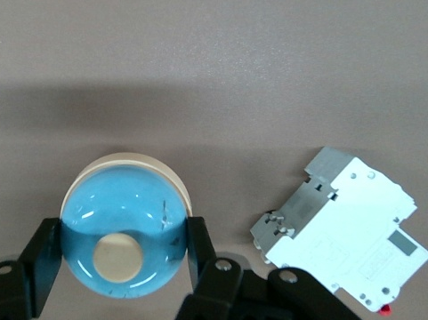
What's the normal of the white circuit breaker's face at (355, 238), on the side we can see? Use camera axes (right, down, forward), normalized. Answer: [0.14, 0.21, -0.97]
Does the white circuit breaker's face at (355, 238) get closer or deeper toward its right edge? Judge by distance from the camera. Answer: deeper
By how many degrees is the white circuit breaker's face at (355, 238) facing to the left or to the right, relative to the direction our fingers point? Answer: 3° to the left
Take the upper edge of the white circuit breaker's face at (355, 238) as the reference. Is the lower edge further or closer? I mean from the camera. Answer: further
